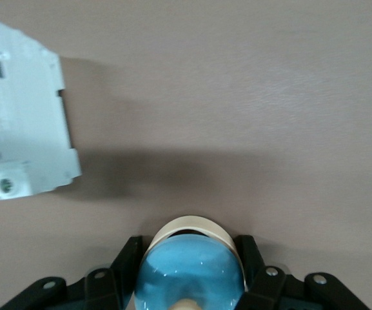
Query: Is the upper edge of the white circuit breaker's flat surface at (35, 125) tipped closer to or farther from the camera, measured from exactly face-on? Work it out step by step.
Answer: Normal (right, down, forward): (0.98, -0.14, -0.13)
Result: farther from the camera
